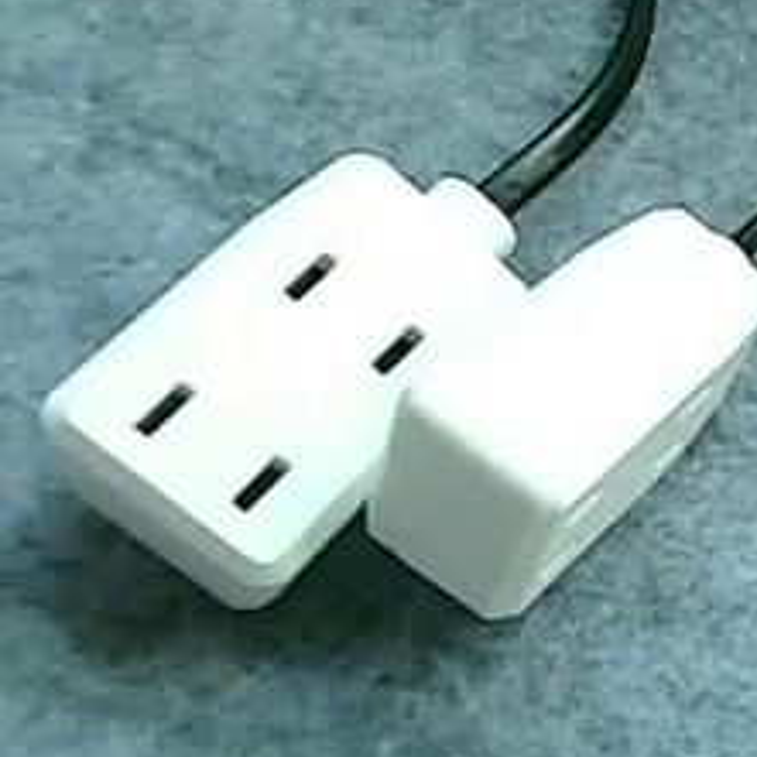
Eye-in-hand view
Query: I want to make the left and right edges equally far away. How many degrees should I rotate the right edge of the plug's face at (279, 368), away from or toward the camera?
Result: turn it toward the camera by 7 degrees
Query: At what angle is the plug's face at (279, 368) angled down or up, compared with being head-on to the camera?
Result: up by 19 degrees
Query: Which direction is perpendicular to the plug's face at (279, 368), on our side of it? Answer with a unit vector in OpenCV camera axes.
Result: x=0.16, y=-0.32, z=-0.93
